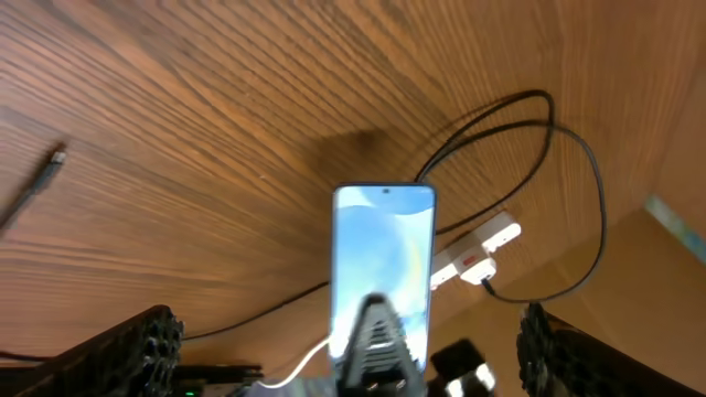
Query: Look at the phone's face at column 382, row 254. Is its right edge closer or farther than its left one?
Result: farther
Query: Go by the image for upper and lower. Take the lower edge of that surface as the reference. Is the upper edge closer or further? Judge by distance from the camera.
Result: closer
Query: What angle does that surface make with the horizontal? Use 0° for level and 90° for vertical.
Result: 40 deg
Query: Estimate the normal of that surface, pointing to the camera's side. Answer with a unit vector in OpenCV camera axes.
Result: [0.17, 0.21, -0.96]
